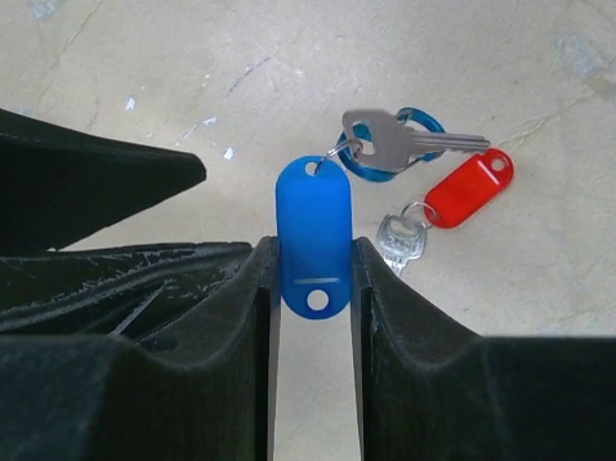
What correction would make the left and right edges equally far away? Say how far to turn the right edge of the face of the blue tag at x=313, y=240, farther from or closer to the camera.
Turn it 3° closer to the camera.
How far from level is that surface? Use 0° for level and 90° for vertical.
20°.
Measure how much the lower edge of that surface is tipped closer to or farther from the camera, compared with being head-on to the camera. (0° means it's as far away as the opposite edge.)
12° farther from the camera.
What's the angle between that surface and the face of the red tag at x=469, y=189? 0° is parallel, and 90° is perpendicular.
22°.
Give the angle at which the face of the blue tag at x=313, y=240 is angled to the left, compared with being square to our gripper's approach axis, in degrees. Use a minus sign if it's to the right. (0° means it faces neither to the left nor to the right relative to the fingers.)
-5
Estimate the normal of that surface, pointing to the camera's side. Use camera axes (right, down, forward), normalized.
(0.04, 0.18, -0.98)
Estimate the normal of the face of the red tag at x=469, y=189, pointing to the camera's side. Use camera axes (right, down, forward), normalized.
(-0.33, 0.07, -0.94)
